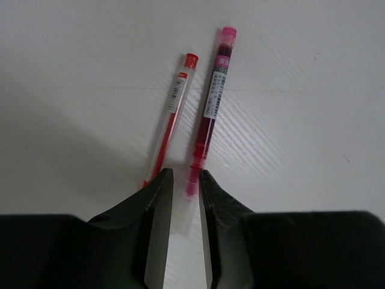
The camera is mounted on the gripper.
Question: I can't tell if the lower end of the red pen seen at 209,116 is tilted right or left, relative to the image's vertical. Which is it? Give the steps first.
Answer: Ends: lower 189,197; upper 230,27
Result: Left

